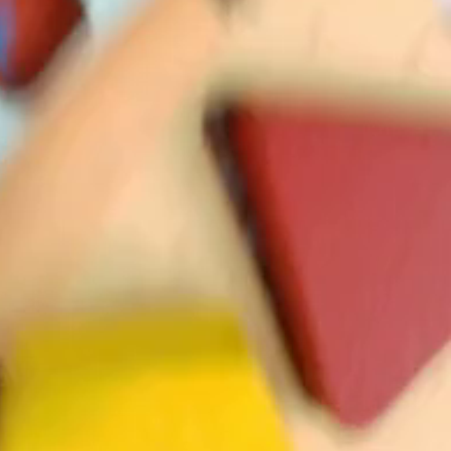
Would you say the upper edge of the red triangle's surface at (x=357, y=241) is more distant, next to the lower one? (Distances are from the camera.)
no
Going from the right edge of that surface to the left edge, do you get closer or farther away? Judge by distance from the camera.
closer
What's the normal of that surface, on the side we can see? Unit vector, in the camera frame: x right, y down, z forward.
(0.27, 0.14, -0.95)
